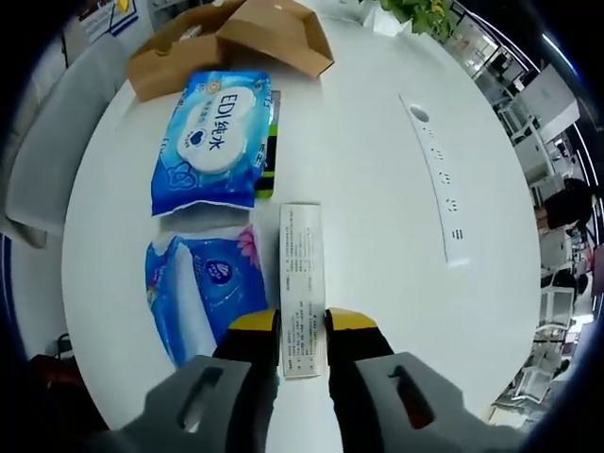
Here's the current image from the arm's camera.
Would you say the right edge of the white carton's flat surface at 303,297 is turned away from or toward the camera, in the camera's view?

Away

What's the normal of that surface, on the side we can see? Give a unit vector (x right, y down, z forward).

[0.14, -0.23, -0.96]

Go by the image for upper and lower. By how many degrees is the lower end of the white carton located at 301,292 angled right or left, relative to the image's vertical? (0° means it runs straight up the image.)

2° right

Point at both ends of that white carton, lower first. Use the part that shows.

304,378 and 299,203

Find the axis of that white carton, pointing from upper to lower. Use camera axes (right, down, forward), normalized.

[0.03, 0.97, -0.23]

